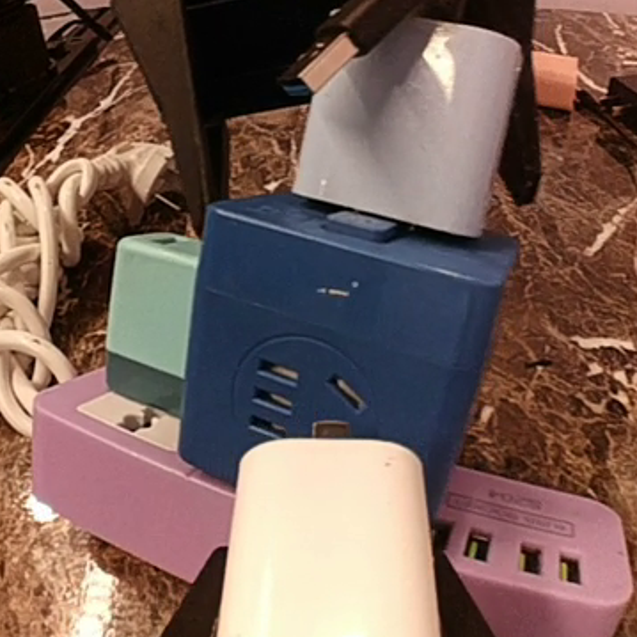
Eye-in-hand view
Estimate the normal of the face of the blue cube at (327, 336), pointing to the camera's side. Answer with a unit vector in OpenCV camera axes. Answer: [-0.40, 0.23, -0.89]
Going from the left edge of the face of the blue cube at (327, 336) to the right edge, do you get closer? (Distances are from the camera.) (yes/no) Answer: yes
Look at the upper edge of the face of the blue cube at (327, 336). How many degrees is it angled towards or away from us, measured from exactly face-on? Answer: 16 deg towards us
